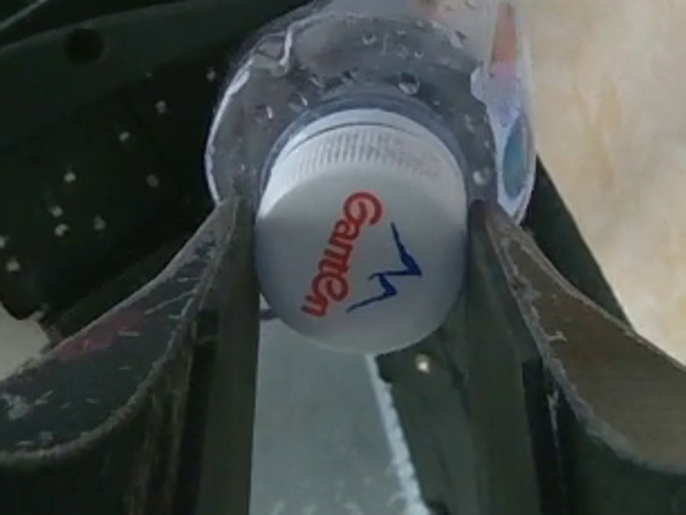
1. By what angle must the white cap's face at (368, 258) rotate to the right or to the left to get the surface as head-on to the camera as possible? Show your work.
Normal (right, down, forward): [-0.03, 0.47, -0.88]
Result: 0°
